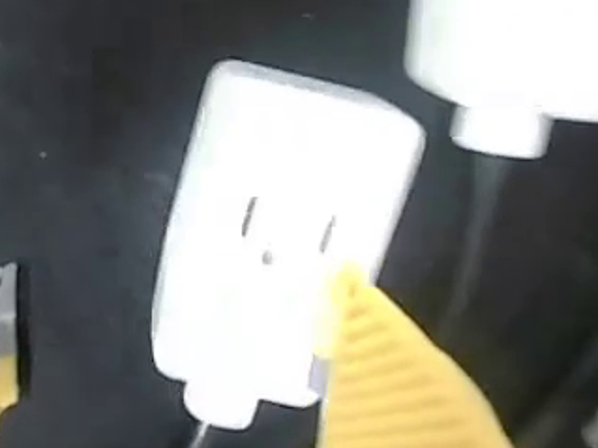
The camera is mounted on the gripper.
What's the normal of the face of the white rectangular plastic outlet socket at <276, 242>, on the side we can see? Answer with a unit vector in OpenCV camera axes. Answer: [0.17, 0.35, -0.92]
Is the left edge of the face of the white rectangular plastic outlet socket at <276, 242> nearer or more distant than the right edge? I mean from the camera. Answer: nearer
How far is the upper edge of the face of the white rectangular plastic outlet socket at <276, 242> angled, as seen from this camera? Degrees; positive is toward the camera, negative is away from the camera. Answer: 22
